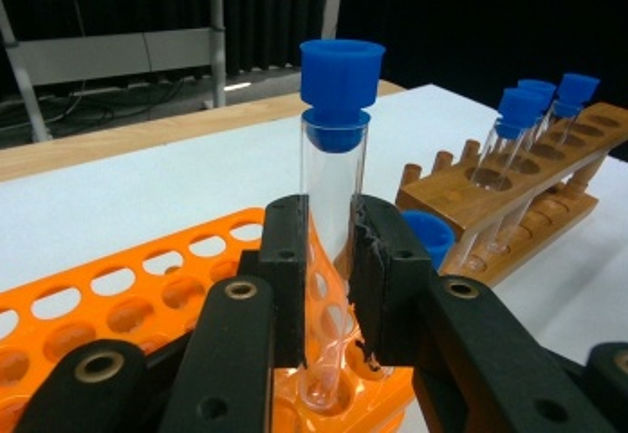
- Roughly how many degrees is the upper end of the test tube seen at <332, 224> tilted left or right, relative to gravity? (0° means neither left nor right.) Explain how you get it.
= Ends: upper <342, 40>; lower <322, 410>
Axis, lower to upper (right, down, forward): x=0.02, y=-0.86, z=-0.50
Up: x=0.12, y=-0.79, z=-0.61
Result: left by 7°
